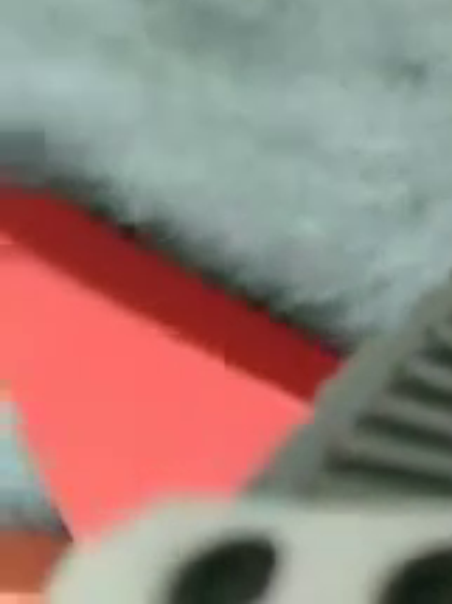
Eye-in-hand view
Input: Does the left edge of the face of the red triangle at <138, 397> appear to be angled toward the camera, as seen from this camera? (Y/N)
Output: N
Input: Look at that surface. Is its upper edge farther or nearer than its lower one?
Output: Nearer
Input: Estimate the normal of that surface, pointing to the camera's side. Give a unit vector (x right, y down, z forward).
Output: x=-0.33, y=0.67, z=-0.66
